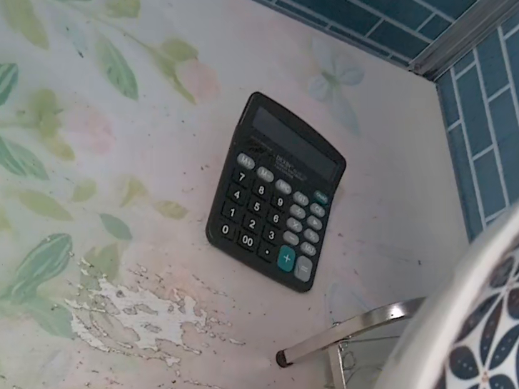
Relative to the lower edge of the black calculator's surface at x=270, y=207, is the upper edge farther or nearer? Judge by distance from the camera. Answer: farther
